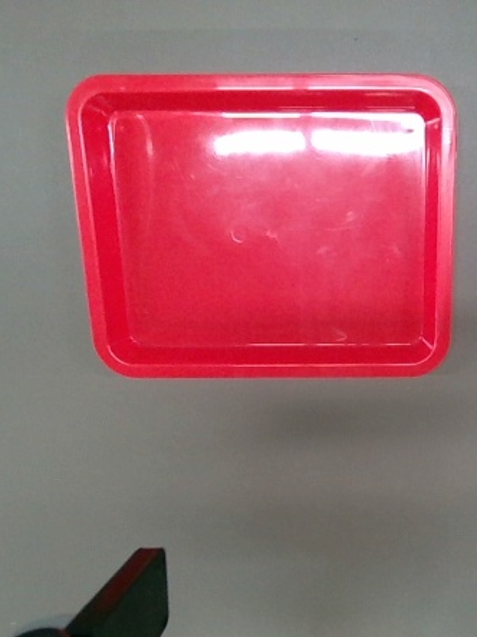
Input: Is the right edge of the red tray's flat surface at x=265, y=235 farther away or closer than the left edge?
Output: closer
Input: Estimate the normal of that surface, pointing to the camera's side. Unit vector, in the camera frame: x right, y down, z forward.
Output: [-0.21, 0.19, -0.96]
